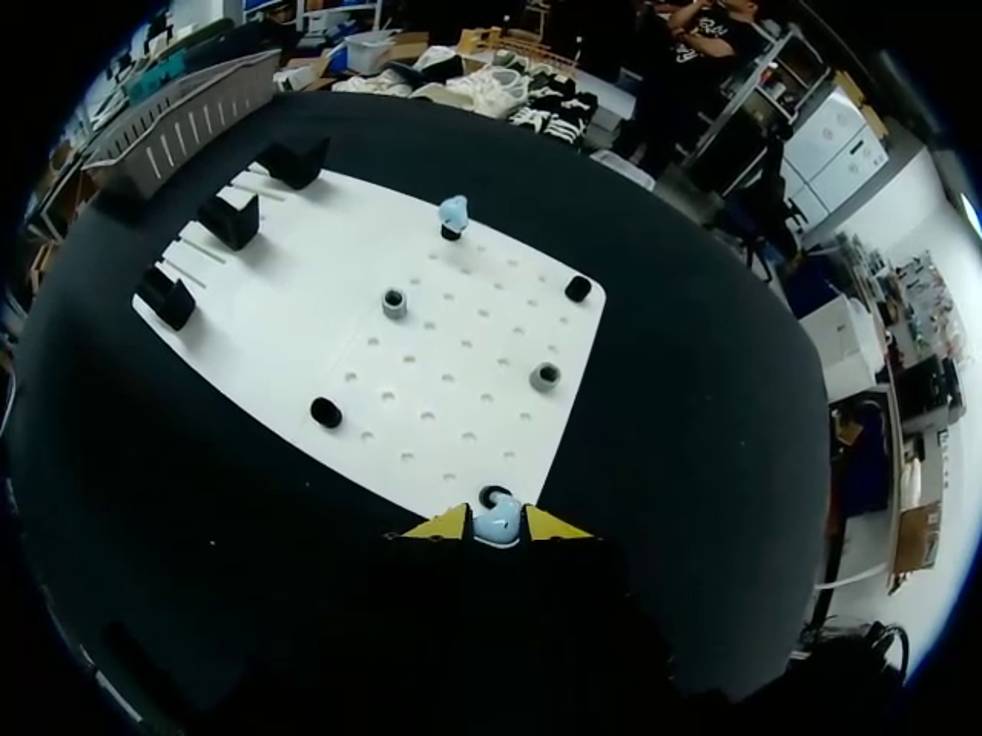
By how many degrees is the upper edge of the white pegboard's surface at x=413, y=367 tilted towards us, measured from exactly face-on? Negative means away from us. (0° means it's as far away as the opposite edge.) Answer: -20
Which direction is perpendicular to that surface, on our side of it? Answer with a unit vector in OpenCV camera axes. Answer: [0.21, -0.35, -0.91]
